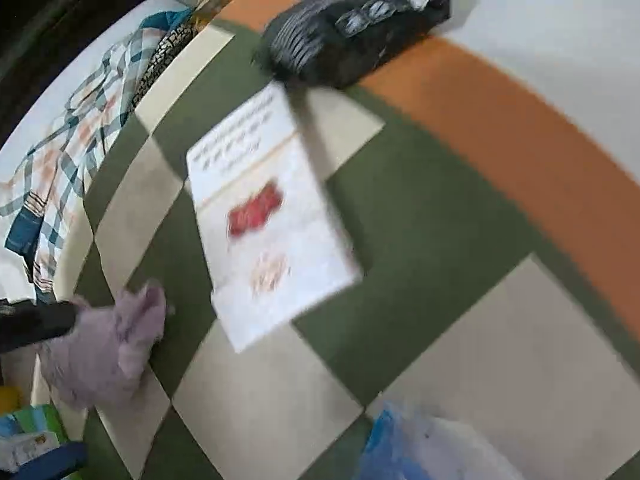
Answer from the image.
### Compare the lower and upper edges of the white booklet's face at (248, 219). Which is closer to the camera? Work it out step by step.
Normal (right, down, forward): [-0.44, -0.24, -0.87]
Result: lower

